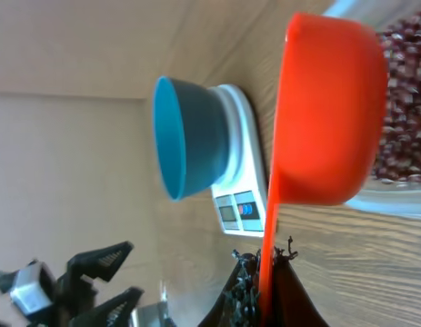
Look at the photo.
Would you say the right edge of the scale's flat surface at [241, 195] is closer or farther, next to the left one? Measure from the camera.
Closer.

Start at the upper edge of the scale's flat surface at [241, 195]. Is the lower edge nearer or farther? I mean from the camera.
Farther.

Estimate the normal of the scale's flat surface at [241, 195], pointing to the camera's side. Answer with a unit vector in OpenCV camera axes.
x=-0.91, y=0.20, z=-0.37

